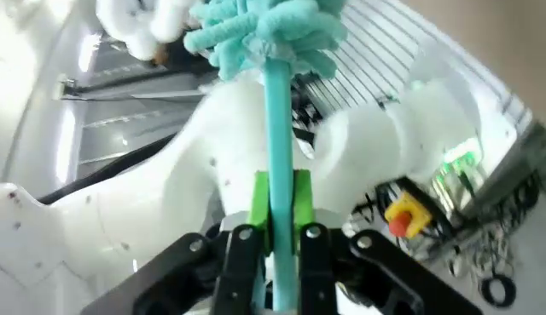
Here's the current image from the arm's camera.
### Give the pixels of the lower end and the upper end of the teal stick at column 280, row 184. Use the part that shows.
column 286, row 310 and column 275, row 58

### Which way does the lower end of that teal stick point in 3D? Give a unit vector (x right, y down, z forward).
(0.05, 0.97, 0.25)

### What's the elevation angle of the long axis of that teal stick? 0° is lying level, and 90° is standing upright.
8°

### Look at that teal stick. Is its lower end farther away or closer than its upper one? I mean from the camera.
farther away

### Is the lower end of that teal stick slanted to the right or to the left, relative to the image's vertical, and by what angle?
3° right

